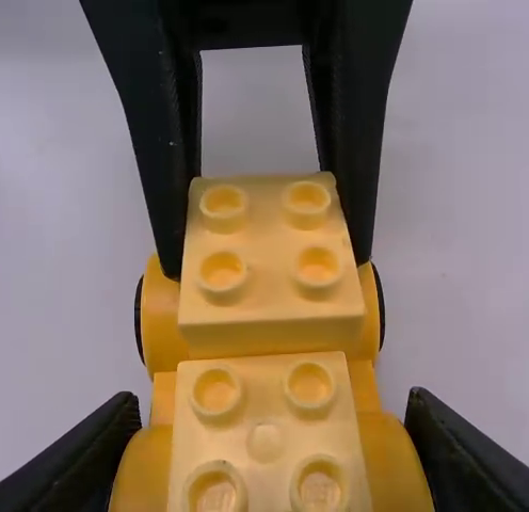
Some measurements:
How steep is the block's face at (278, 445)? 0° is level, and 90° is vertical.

2°

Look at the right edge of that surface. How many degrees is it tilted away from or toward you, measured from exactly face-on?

2° toward

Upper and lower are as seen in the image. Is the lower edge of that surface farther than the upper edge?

no

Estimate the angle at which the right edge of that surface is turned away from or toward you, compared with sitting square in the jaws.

2° toward

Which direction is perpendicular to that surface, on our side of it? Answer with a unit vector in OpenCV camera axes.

[-0.06, -0.63, -0.77]

